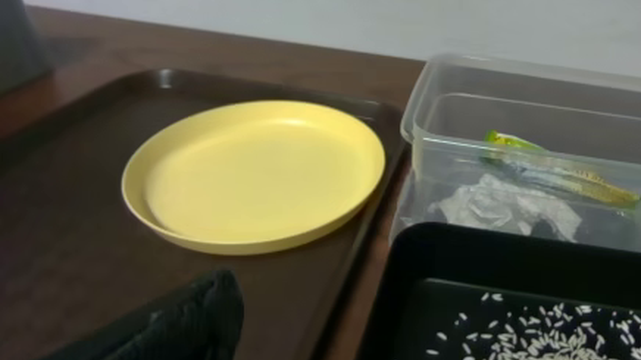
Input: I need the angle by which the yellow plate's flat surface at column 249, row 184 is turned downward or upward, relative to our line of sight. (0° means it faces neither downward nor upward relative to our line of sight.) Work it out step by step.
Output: Normal (right, down, forward): [-0.06, -0.78, -0.62]
Result: Up by 52°
